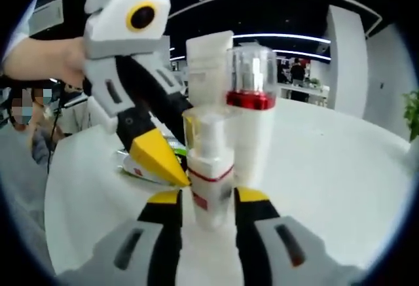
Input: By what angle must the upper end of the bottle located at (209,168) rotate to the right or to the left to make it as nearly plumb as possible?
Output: turn it 1° to the right
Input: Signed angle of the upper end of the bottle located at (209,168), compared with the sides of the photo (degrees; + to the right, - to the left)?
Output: -3
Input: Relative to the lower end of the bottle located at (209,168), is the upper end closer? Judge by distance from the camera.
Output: yep
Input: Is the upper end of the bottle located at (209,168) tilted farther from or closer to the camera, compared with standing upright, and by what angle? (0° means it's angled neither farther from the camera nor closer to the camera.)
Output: 5° farther from the camera
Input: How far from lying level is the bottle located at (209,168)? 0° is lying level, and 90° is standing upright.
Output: 84°
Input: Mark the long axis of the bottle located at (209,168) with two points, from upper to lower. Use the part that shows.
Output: (205,105) and (212,229)
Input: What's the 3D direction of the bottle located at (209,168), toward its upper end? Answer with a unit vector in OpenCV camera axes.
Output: [-0.05, -0.92, -0.39]
